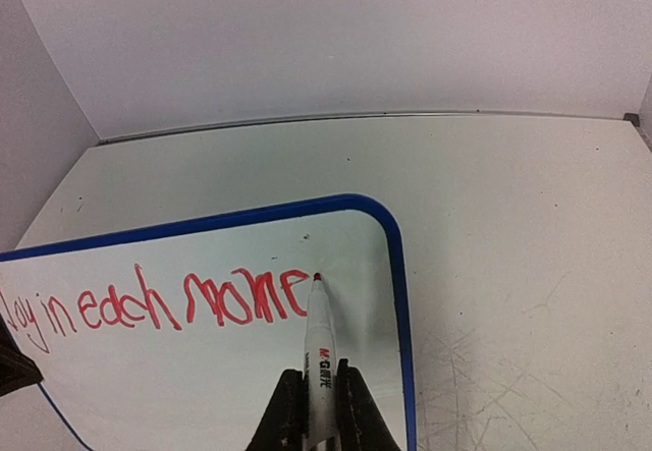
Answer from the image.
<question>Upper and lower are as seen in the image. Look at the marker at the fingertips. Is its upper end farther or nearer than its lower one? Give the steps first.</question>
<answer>Ends: upper (x=318, y=273); lower (x=322, y=450)
Axis, lower to upper (right, down, forward): [-0.03, -0.31, 0.95]
Result: Farther</answer>
